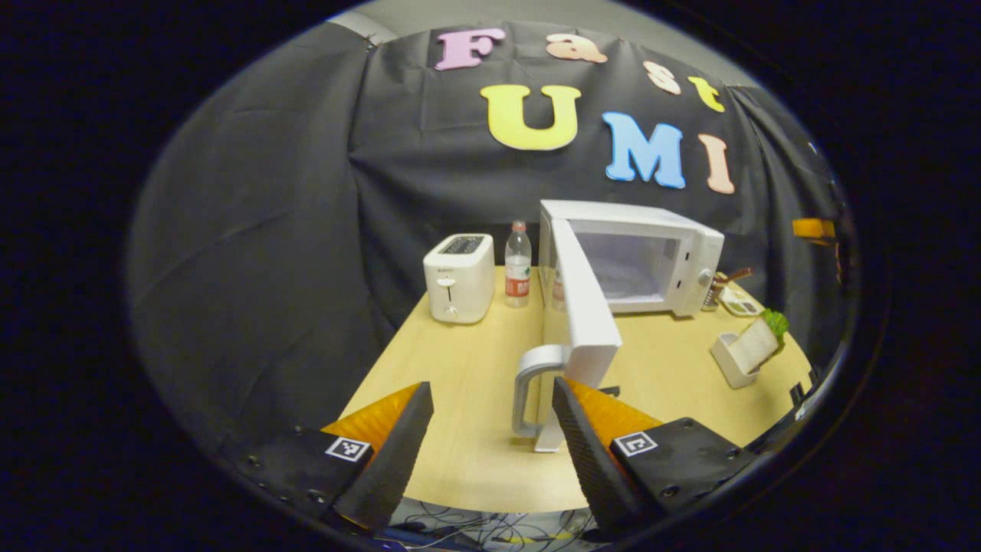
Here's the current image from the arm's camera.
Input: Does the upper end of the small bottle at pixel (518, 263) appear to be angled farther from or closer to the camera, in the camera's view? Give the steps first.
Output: Ends: upper (519, 220); lower (516, 307)
Axis, lower to upper (right, down, forward): [0.00, -0.97, -0.25]
Result: Closer to the camera
